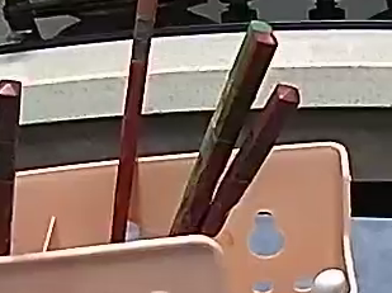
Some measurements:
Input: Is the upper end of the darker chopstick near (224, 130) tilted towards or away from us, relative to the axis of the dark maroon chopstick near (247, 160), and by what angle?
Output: 11 degrees away
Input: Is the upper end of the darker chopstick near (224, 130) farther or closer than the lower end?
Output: Closer
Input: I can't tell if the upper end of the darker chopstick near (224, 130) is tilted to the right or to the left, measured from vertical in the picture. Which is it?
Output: Right
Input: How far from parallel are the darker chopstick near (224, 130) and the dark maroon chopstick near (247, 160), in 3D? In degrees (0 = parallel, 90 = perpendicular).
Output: 12 degrees
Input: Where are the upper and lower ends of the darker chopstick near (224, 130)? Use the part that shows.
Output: (268, 24) and (181, 237)
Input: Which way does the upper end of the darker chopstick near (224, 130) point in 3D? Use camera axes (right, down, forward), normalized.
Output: (0.29, -0.78, -0.56)
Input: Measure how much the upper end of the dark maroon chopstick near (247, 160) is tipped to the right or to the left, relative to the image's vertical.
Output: 30 degrees right
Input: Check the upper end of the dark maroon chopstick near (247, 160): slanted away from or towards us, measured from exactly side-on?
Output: Towards
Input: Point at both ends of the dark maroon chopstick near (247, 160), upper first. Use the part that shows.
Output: (290, 85) and (204, 236)
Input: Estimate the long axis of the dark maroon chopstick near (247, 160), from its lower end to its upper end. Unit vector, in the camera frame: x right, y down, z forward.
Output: (0.30, -0.64, -0.71)
